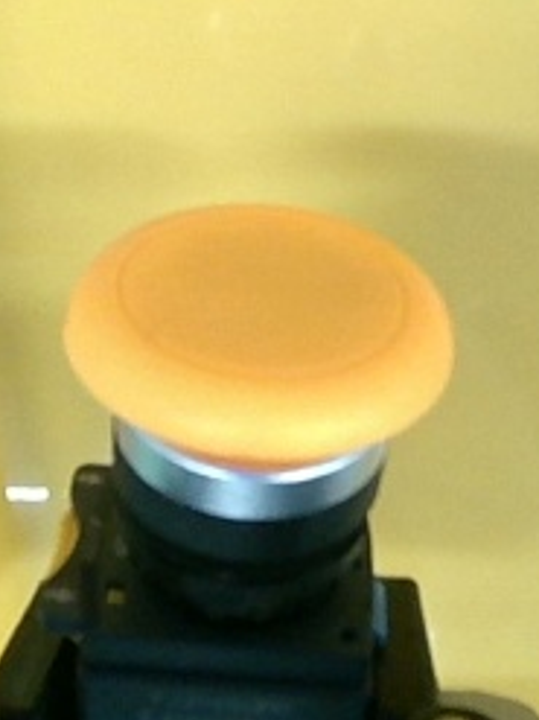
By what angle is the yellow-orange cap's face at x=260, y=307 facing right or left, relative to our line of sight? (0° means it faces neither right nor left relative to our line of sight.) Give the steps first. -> Normal (right, down, forward): (0.04, -0.72, -0.69)
Result: 3 degrees right
